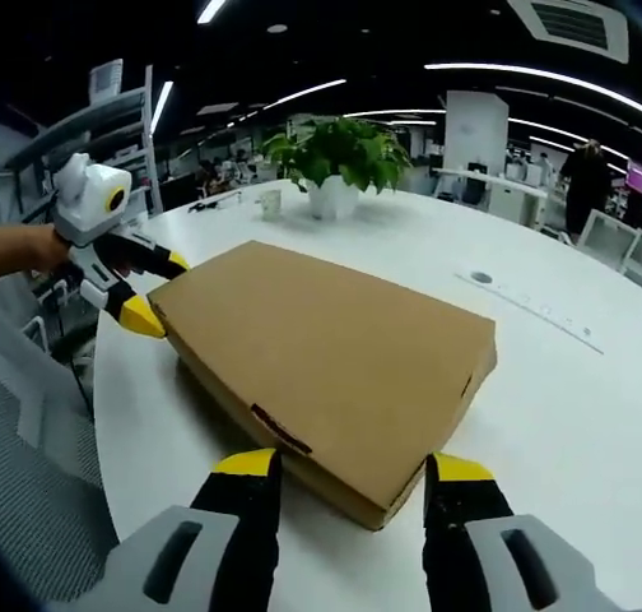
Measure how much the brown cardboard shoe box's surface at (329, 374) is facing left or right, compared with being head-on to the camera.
7 degrees left

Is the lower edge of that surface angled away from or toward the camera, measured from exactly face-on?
toward the camera

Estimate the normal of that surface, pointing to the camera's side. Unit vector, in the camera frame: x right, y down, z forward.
[-0.10, -0.83, -0.55]

